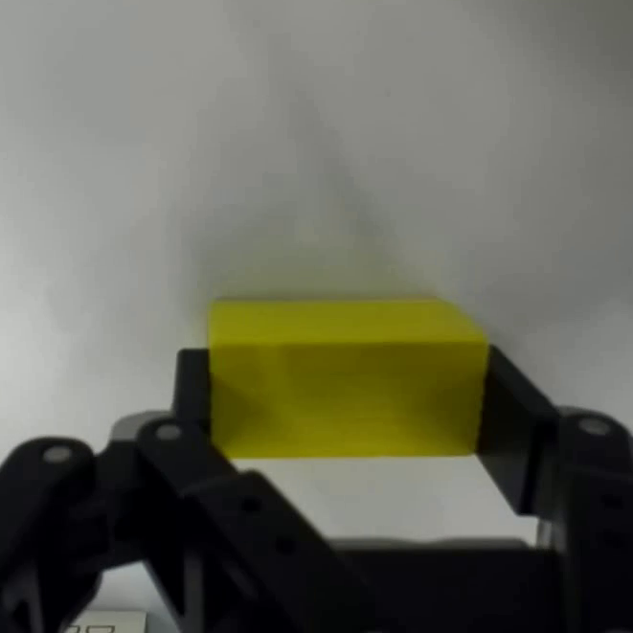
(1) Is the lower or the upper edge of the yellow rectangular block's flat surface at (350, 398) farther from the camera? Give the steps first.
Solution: Normal (right, down, forward): x=0.17, y=0.34, z=-0.92
Result: the lower edge
